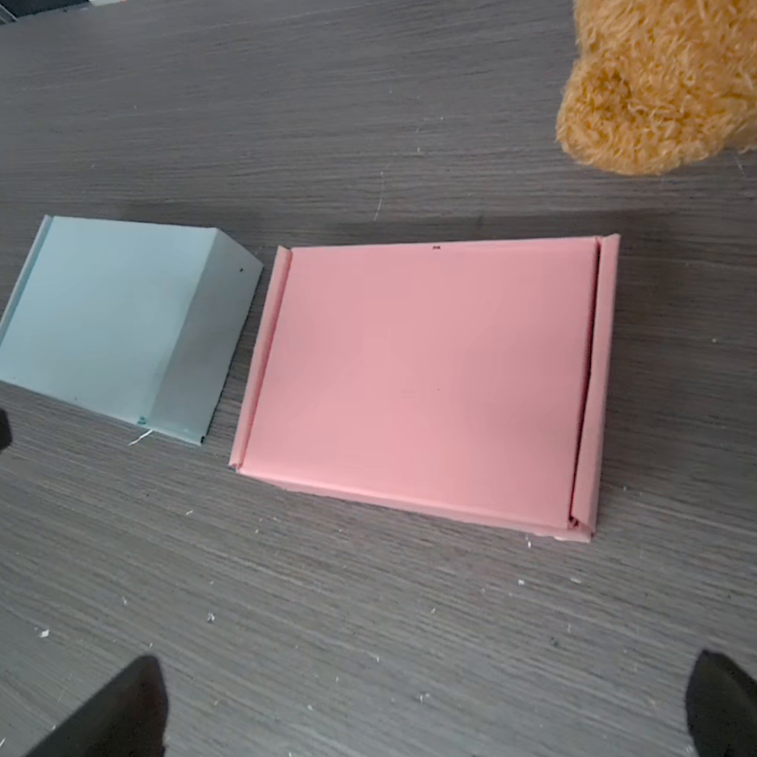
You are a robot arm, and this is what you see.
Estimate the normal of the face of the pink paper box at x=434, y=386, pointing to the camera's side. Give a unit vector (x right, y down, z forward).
(-0.44, -0.29, -0.85)
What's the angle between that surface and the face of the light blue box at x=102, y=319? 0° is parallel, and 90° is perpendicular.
1 degree
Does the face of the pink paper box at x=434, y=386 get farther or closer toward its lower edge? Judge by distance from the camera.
Closer
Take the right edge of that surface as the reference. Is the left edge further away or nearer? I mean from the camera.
Further away
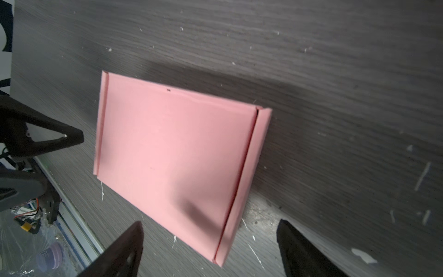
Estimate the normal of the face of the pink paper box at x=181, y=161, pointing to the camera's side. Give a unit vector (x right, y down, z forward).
(-0.39, 0.04, -0.92)
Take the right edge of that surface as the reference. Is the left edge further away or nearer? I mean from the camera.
Further away
